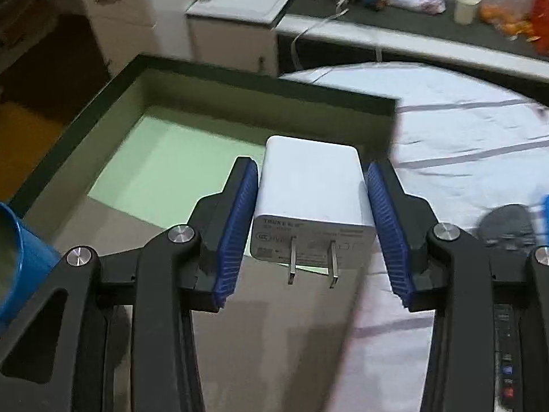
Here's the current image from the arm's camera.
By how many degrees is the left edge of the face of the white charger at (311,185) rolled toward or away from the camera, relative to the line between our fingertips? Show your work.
Normal (right, down, forward): (0.07, -0.69, -0.72)
Line between the fingertips: (1.00, 0.02, -0.10)
Result: 7 deg toward
